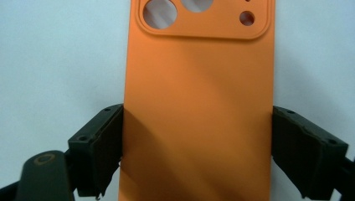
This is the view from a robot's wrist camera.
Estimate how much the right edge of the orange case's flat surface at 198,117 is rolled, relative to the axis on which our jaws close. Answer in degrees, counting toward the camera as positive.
2

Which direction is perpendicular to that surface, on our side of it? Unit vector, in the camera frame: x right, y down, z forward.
(-0.03, -0.06, -1.00)

